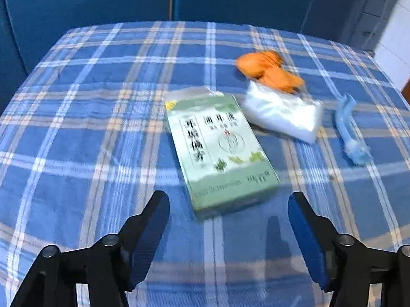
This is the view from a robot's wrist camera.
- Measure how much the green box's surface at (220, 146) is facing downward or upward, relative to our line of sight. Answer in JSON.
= {"direction": "up", "degrees": 37}
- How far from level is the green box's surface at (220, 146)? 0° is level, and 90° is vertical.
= 0°.
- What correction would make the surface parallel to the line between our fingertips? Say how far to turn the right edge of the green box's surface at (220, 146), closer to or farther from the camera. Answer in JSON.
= {"turn": "closer", "degrees": 7}
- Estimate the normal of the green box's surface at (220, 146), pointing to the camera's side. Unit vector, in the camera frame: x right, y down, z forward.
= [0.04, -0.57, -0.82]
